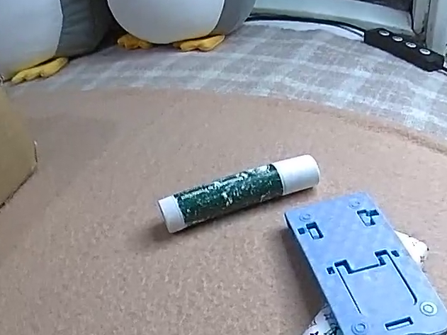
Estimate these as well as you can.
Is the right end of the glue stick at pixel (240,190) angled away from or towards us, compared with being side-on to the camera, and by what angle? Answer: 13° away
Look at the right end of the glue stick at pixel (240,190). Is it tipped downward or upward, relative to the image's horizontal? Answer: up
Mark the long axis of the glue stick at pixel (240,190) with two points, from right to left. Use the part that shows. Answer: (318,168) and (163,218)
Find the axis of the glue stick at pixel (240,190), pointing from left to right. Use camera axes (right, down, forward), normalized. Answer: x=0.93, y=-0.32, z=0.20
